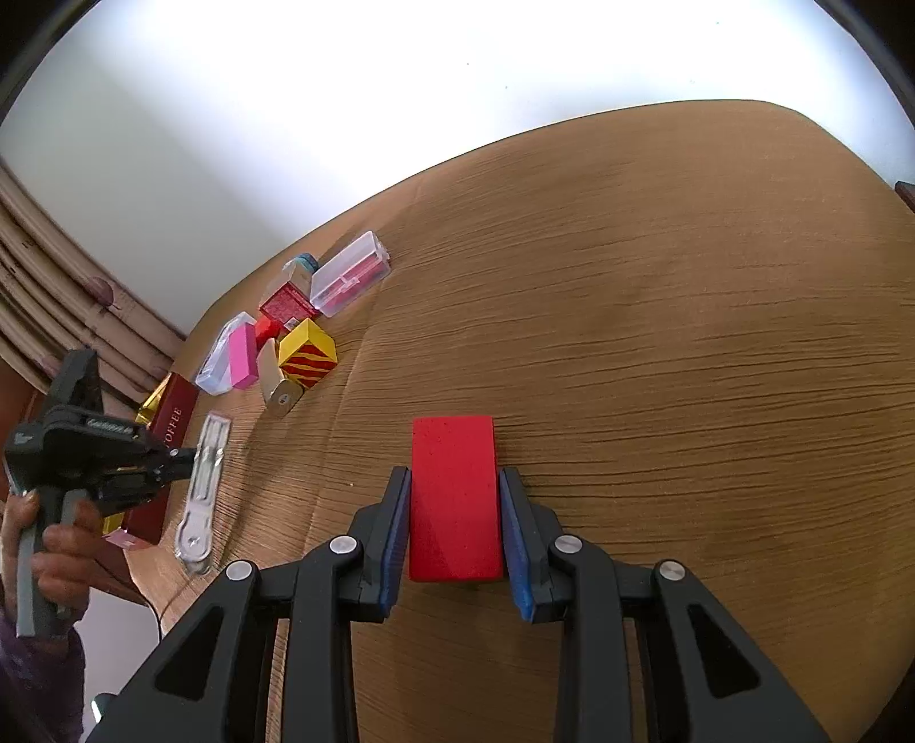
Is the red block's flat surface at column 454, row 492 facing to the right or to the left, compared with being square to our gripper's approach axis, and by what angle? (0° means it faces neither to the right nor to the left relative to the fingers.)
5° to the left
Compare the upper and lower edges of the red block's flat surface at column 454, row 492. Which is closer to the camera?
The lower edge
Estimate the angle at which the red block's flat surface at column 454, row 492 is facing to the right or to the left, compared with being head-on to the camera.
4° to the left
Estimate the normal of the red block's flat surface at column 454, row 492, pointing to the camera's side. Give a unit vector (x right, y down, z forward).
[-0.07, -0.52, -0.85]
